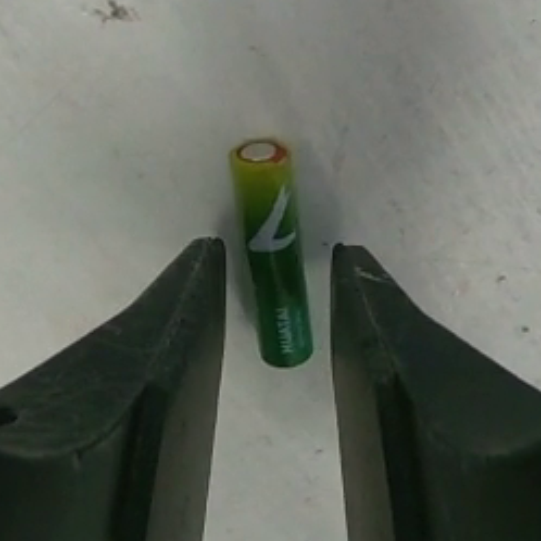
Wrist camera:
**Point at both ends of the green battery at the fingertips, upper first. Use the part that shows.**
column 257, row 139 and column 291, row 366

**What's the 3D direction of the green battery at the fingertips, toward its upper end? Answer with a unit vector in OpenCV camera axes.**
x=-0.13, y=-0.83, z=-0.54

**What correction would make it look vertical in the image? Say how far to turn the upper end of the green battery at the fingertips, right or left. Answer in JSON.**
{"turn": "right", "degrees": 9}

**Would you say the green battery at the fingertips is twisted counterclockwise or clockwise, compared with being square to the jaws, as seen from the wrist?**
Counterclockwise.

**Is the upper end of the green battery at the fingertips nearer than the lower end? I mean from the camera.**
Yes.

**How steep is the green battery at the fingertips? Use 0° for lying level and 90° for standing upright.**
3 degrees.

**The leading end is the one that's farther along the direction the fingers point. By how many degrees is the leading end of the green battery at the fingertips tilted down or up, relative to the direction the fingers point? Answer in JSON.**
{"direction": "up", "degrees": 66}

